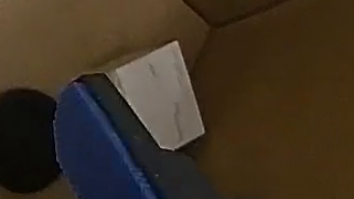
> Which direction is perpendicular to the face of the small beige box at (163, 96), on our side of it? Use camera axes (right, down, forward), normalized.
[0.58, -0.09, -0.81]
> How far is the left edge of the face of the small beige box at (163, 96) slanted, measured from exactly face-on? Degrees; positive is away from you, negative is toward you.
-34
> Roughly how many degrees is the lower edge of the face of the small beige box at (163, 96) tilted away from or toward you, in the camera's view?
toward by 7°
